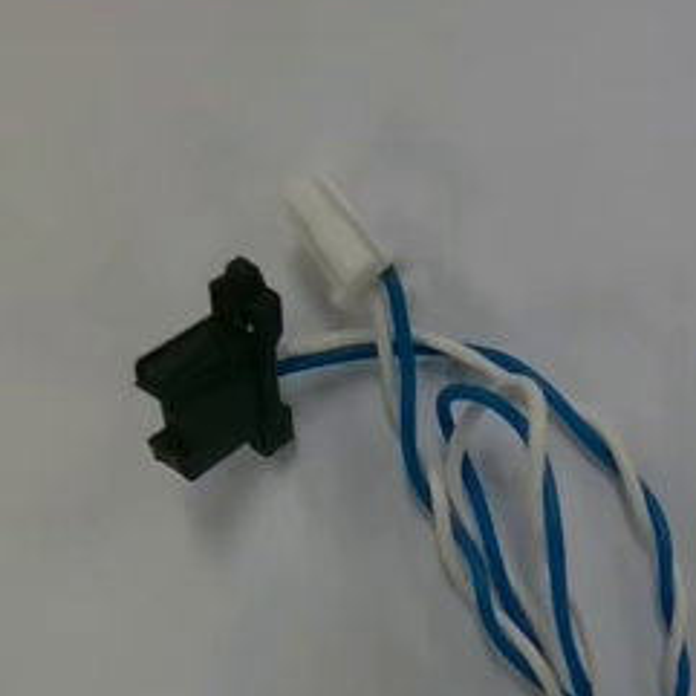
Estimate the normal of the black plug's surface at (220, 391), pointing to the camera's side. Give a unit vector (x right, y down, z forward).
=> x=0.54, y=0.42, z=-0.73
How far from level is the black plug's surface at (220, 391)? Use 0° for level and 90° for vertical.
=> 57°
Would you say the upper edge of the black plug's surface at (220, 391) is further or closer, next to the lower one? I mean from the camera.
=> closer
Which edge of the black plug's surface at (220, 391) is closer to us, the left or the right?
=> left
